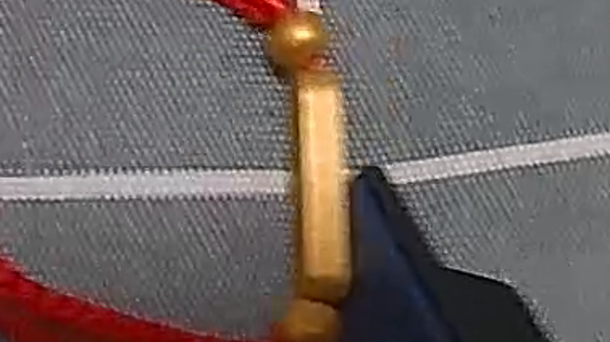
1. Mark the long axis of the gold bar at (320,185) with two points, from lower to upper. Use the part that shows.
(321,304) and (316,66)
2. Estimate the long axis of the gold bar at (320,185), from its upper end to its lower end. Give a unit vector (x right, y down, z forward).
[0.03, 0.97, -0.25]
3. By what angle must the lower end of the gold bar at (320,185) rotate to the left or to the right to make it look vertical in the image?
turn it 1° left
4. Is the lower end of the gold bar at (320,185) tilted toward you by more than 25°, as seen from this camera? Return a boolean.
false
